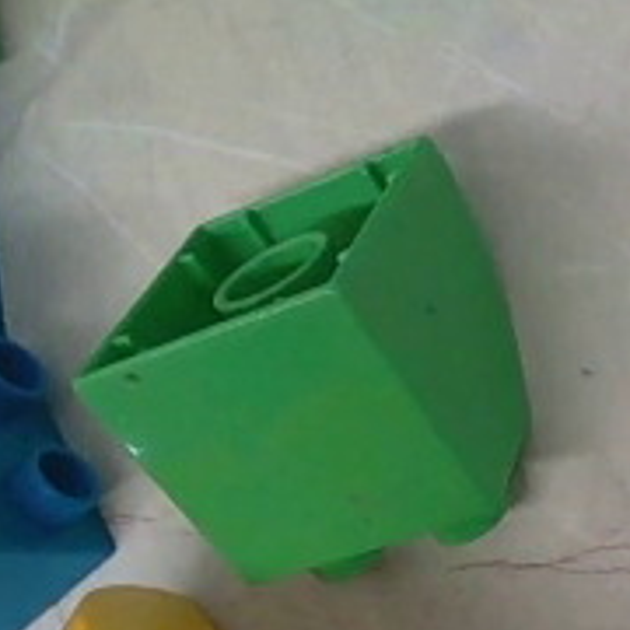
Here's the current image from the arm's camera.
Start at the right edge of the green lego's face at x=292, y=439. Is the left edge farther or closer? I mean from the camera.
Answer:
farther
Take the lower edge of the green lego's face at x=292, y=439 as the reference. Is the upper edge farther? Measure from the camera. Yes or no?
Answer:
no
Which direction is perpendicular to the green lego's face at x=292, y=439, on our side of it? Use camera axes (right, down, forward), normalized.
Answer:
[-0.33, 0.53, -0.78]
